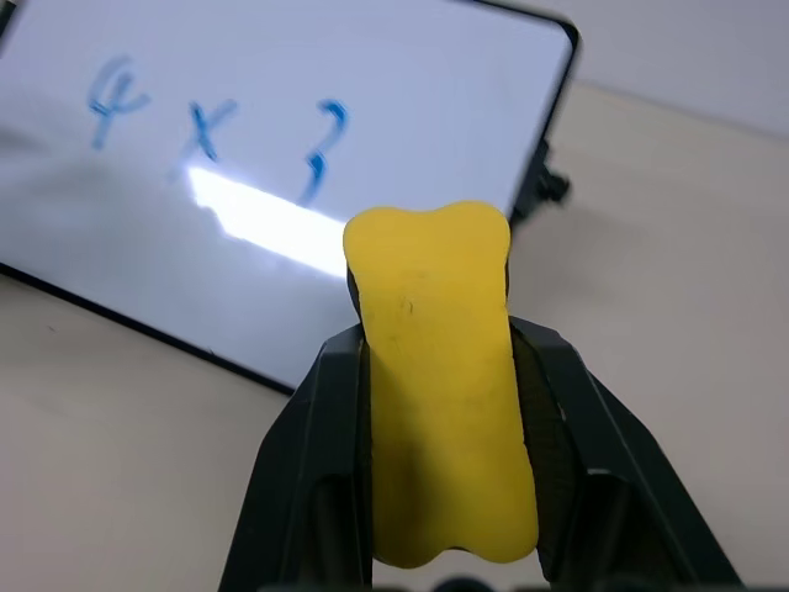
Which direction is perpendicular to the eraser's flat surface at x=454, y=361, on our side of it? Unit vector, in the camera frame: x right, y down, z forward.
(-0.01, -0.41, -0.91)
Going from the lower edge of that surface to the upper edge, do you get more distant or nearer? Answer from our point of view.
More distant.
